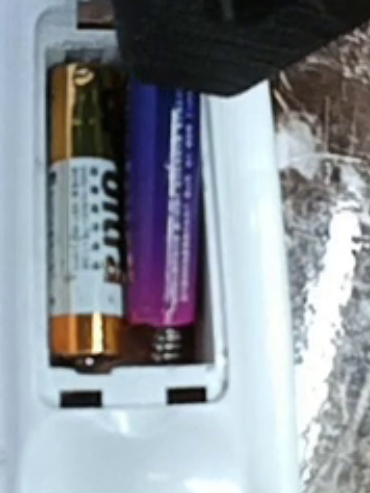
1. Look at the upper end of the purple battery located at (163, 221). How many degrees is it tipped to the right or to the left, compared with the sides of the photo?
to the right by 1°
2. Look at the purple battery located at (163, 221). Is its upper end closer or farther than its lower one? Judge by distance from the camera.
farther
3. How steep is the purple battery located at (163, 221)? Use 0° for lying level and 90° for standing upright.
6°
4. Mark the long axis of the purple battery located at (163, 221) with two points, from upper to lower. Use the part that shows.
(165, 82) and (159, 360)
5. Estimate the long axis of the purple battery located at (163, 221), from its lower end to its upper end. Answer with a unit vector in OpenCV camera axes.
[0.02, -0.99, 0.14]
